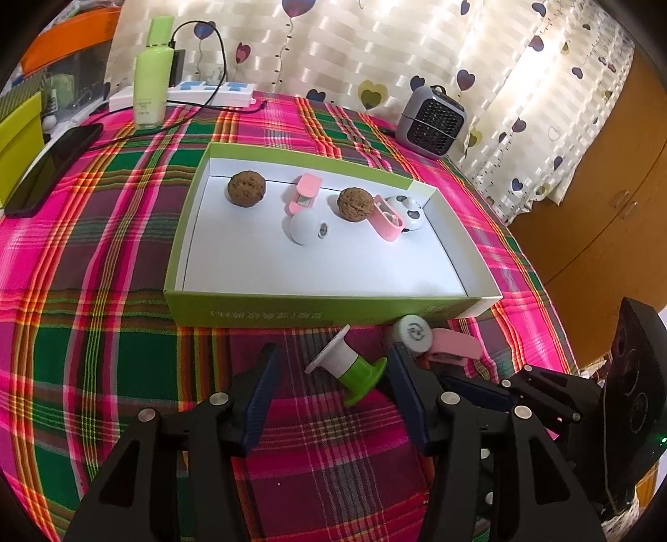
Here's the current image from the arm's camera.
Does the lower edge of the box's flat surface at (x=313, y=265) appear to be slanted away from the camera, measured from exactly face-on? no
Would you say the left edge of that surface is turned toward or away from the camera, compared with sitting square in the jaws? toward
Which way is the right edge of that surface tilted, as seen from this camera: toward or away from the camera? away
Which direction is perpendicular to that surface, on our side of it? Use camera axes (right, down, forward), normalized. x=0.34, y=-0.57, z=-0.74
